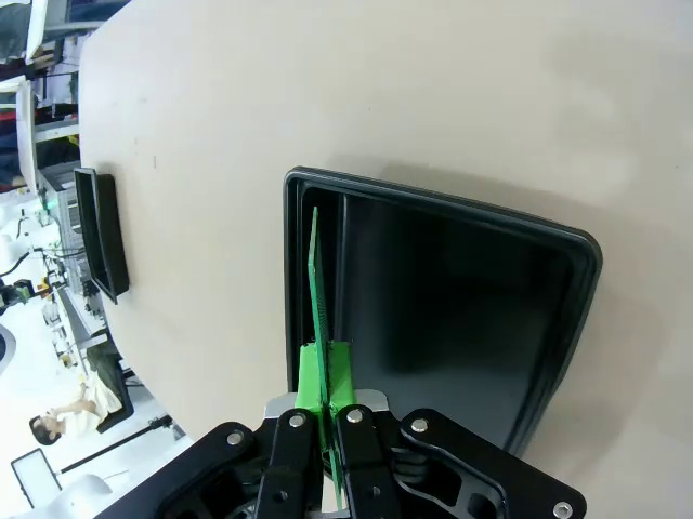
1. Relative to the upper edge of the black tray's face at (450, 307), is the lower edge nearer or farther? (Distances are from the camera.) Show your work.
Normal (right, down, forward): (-0.64, 0.26, -0.72)
Result: Farther.
